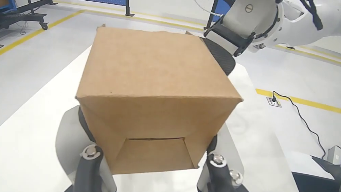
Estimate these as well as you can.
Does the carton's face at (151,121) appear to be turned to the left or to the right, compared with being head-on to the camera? right
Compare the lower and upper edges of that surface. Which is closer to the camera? upper
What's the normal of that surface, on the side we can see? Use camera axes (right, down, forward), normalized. (0.18, 0.65, -0.74)
